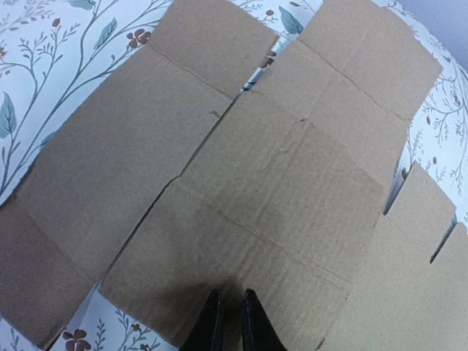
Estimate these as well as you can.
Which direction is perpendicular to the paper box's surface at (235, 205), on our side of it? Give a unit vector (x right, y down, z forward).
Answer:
x=0.20, y=-0.25, z=-0.95
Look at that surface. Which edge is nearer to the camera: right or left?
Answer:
the left edge
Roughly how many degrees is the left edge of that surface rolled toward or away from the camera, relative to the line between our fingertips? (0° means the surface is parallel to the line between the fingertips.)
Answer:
toward the camera by 11 degrees
